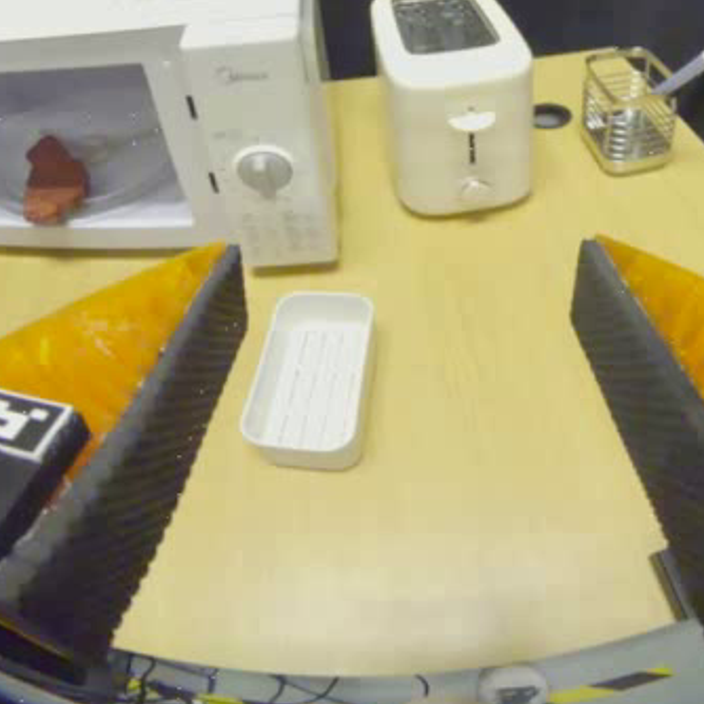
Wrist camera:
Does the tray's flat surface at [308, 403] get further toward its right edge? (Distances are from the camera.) No.
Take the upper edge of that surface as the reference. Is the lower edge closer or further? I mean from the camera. Closer.
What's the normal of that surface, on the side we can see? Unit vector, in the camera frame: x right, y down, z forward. (-0.13, -0.56, -0.82)
